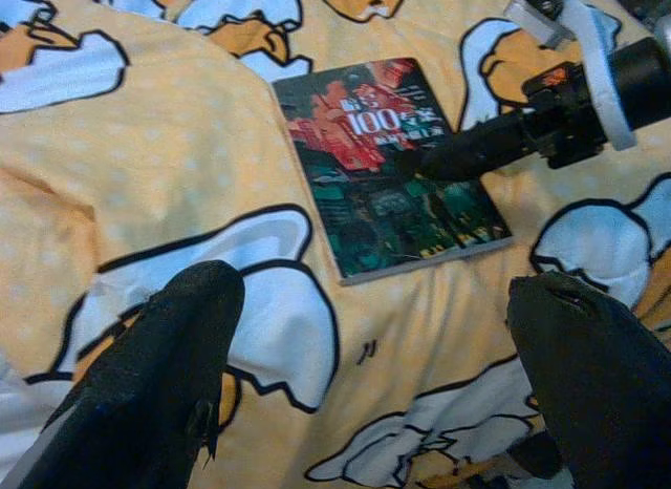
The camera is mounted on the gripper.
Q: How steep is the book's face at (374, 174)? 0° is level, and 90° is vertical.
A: 3 deg.
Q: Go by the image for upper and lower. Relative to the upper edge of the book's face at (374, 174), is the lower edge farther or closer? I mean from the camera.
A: Closer.
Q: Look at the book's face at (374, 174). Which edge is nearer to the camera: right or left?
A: Left.
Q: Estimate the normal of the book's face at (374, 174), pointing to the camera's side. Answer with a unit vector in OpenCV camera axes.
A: x=0.08, y=-0.44, z=-0.90
